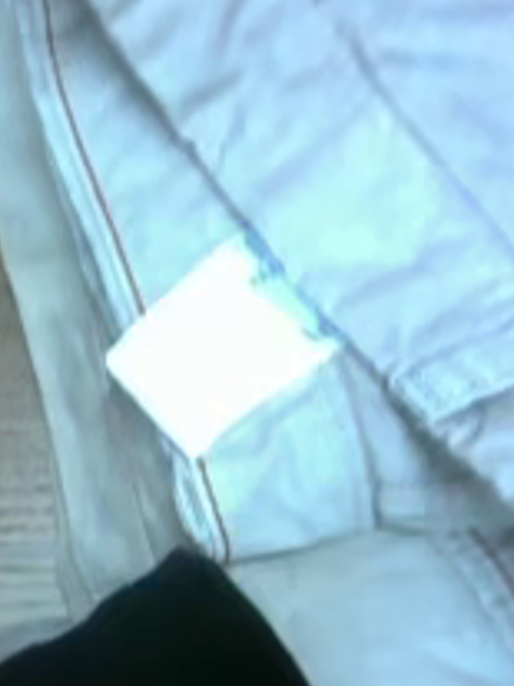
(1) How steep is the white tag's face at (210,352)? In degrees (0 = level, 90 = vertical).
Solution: 15°
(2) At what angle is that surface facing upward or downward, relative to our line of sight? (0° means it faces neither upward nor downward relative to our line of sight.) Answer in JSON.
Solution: {"direction": "up", "degrees": 23}
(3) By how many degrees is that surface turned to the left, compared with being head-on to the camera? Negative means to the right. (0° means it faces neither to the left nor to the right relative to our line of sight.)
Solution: 10
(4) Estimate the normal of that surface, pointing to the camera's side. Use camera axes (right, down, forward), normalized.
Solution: [-0.12, -0.39, -0.91]
